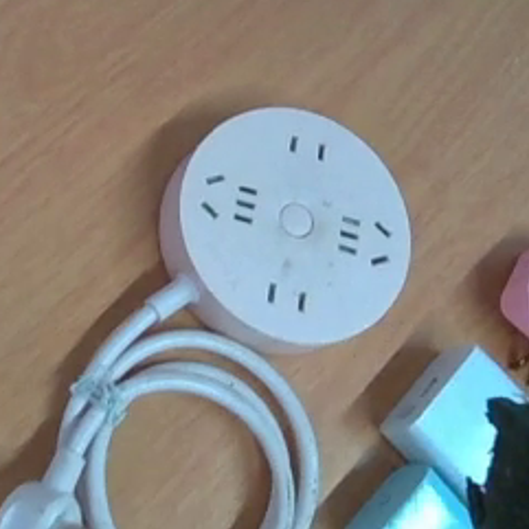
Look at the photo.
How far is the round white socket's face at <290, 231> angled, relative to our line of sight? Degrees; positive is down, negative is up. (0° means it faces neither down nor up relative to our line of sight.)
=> -18
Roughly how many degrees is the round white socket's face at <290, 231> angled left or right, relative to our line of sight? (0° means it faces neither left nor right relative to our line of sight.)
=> right by 25°
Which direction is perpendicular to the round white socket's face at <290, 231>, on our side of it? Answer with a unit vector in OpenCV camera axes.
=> x=0.38, y=-0.25, z=-0.89
